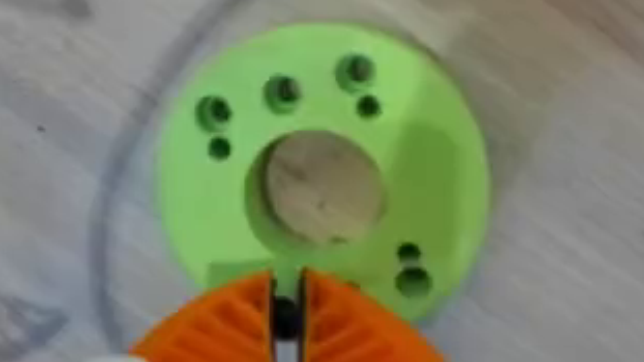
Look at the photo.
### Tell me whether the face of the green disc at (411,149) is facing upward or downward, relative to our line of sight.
Downward

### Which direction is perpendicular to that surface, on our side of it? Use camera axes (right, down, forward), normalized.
(-0.11, 0.29, -0.95)

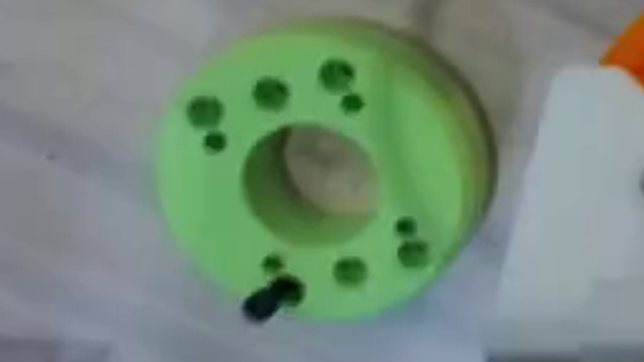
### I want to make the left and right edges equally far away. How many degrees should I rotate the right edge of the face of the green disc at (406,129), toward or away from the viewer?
Turn it 21 degrees away from the viewer

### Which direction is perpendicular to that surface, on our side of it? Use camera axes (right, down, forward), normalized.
(-0.39, 0.40, -0.83)

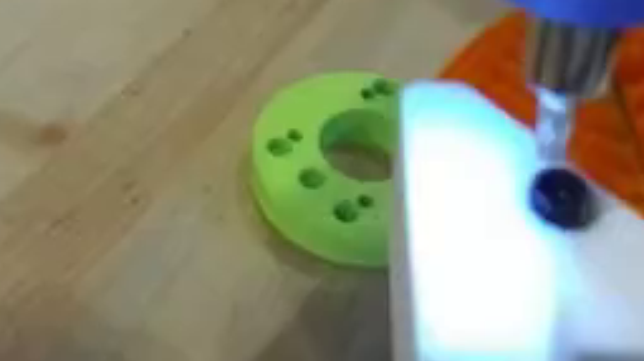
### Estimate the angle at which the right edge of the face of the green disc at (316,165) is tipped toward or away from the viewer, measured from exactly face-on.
8 degrees away from the viewer

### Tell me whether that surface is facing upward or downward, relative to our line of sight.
Upward

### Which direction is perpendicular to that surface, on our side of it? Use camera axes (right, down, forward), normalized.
(0.10, -0.64, -0.76)

